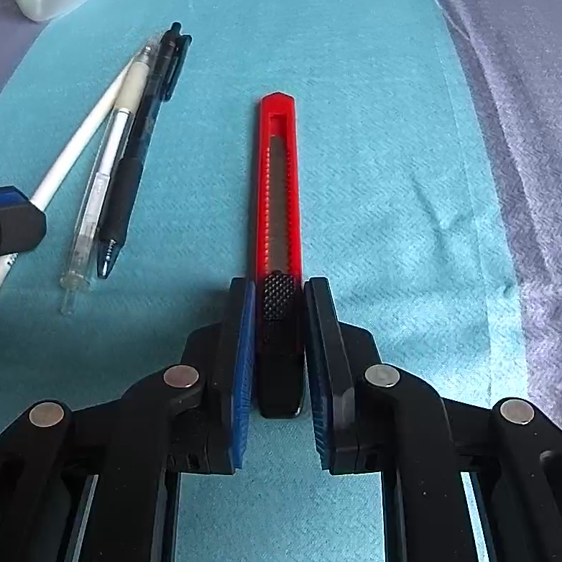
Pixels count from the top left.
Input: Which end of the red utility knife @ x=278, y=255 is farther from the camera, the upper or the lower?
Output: The upper end.
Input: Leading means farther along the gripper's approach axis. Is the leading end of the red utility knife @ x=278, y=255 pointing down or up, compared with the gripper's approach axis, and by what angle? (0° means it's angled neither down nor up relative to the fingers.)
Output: 37 degrees up.
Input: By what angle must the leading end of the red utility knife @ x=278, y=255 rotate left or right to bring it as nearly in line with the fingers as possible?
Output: Turn it 1 degree right.
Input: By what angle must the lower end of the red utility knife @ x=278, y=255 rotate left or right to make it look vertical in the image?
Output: Turn it 1 degree left.
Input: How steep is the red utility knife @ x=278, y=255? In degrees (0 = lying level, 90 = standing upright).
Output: 1 degree.
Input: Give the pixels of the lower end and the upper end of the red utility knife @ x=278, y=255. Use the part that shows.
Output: x=281, y=417 and x=274, y=93
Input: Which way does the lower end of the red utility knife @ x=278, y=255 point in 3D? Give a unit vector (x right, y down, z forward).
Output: [0.02, 0.91, -0.42]
